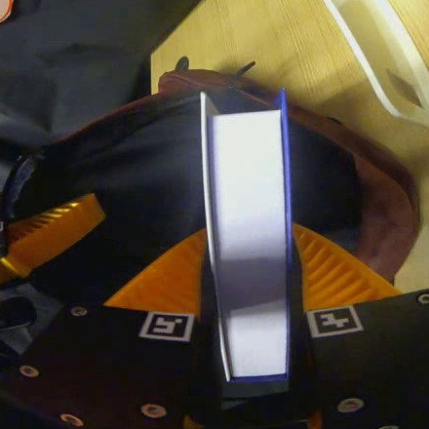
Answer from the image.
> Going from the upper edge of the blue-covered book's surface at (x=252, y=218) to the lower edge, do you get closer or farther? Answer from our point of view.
Farther.
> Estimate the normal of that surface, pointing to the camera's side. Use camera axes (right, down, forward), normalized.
x=-0.12, y=0.15, z=-0.98
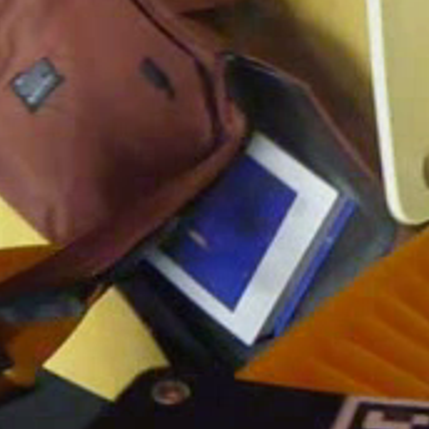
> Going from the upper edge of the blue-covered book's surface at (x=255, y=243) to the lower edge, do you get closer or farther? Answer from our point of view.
Farther.
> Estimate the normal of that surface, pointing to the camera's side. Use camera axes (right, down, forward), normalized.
x=-0.68, y=0.23, z=-0.70
